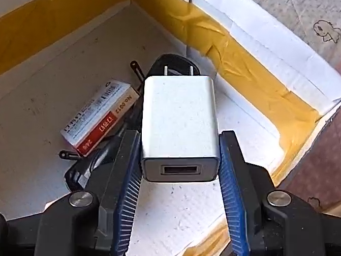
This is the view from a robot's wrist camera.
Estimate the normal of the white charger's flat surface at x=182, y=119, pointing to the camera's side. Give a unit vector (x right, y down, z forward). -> x=-0.01, y=-0.56, z=-0.83
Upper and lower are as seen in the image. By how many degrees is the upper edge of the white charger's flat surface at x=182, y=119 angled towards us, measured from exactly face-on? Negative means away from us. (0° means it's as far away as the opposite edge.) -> -36
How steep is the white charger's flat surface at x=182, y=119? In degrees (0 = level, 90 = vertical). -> 17°.
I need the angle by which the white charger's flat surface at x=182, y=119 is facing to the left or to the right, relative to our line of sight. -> To the right by 2°.
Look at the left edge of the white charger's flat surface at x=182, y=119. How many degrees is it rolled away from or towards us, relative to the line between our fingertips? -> Towards us by 1°.
